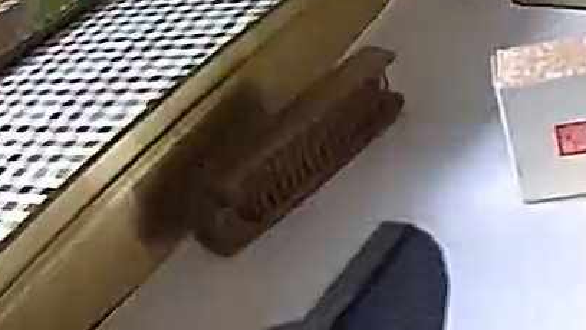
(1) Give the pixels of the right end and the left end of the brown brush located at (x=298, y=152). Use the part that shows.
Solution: (x=399, y=64) and (x=201, y=242)
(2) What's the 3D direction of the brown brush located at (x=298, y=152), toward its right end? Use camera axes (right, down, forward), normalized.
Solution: [0.66, -0.57, 0.50]
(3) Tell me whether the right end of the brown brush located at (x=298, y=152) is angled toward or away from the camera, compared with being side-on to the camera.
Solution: away
